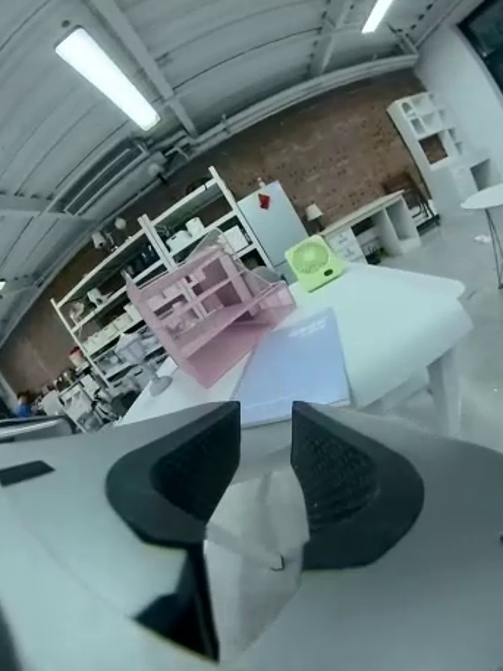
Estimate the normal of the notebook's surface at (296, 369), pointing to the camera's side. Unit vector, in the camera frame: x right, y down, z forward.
[-0.51, -0.80, -0.32]

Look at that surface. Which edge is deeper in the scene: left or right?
the left edge

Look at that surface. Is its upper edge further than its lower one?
yes

